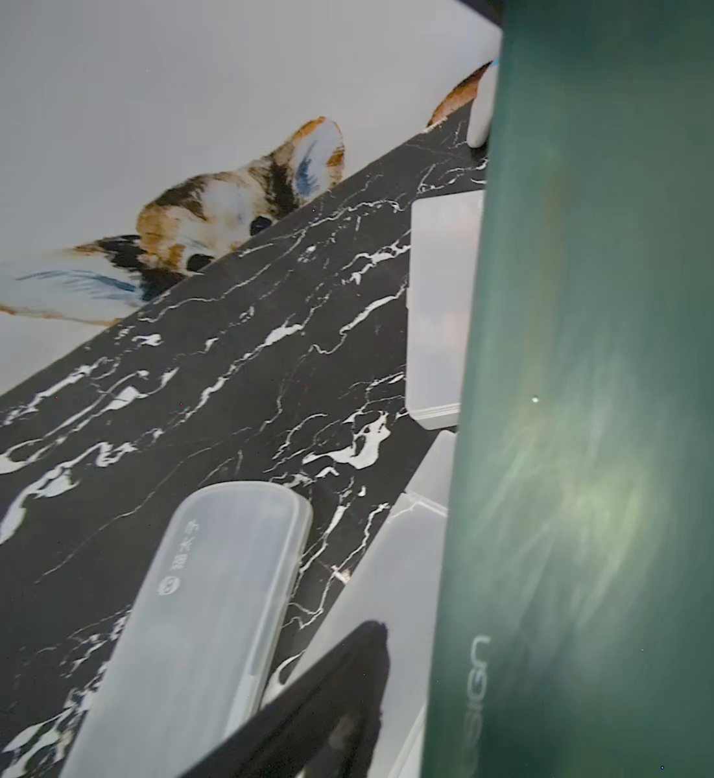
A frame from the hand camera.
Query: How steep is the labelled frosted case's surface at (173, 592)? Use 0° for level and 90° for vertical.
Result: 4 deg
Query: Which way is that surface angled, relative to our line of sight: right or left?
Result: Left
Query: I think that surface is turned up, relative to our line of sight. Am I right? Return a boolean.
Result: True
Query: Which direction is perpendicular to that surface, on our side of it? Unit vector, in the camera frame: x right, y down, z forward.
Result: (-0.41, -0.44, -0.80)
